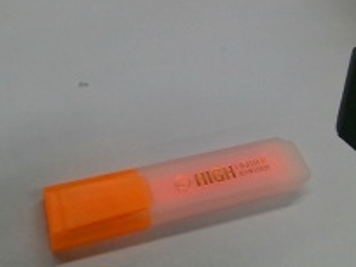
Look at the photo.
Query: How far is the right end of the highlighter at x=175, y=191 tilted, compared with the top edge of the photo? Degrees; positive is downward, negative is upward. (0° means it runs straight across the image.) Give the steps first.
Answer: Ends: right x=303, y=157; left x=47, y=224
Result: -15
